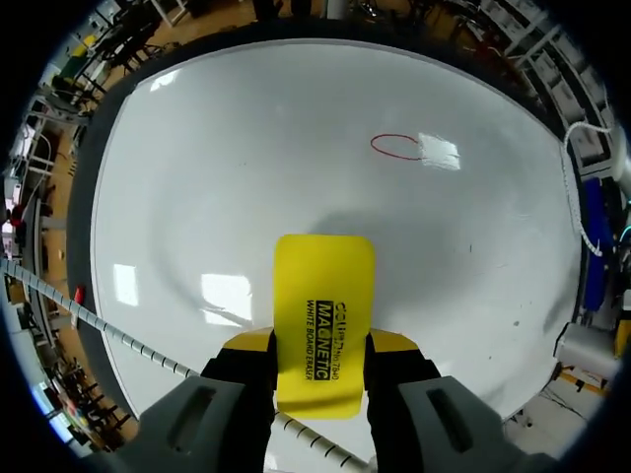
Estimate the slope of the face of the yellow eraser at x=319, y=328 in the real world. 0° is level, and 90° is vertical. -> 7 deg
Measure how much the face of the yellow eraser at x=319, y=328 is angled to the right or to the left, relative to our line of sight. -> Right by 1 deg
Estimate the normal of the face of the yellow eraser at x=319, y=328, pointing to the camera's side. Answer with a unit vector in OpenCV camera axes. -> (0.00, -0.15, -0.99)
